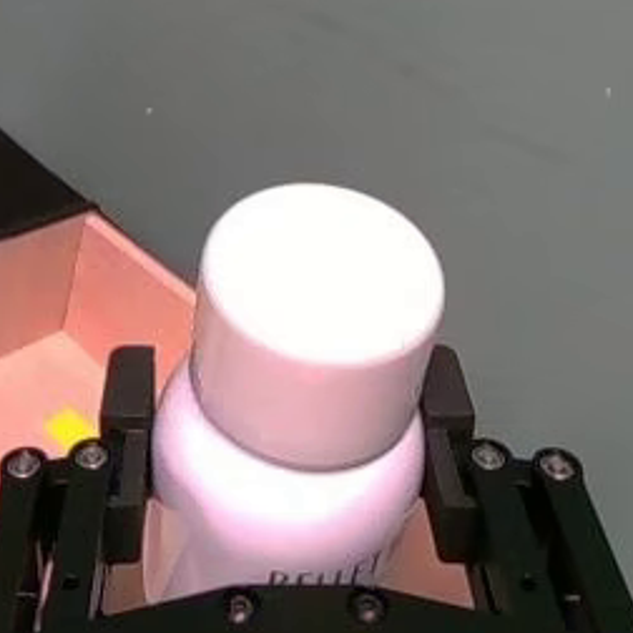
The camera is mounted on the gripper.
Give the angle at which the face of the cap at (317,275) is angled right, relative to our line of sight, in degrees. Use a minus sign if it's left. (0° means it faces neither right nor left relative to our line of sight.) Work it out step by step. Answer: Normal (right, down, forward): x=0.14, y=-0.69, z=-0.71
Result: 12
